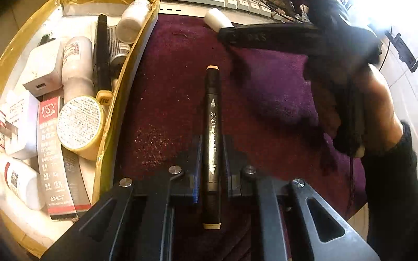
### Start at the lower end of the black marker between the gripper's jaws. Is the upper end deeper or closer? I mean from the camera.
deeper

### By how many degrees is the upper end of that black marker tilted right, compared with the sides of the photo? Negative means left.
1

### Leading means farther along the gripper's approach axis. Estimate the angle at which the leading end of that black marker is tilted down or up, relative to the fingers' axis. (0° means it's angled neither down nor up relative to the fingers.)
40° up

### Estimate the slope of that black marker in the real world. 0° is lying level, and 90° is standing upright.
2°

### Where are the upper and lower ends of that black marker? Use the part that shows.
(212,65) and (210,229)

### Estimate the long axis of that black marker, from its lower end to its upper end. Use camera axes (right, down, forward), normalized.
x=0.02, y=-0.92, z=0.39

